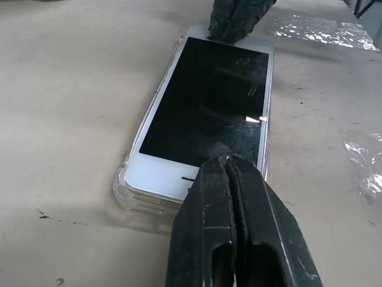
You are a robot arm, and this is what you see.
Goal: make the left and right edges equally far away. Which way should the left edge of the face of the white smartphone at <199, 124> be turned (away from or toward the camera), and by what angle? Turn it 7° away from the camera
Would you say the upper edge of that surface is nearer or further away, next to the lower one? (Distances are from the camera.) Further away
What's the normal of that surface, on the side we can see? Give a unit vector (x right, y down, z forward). [0.07, -0.61, -0.79]
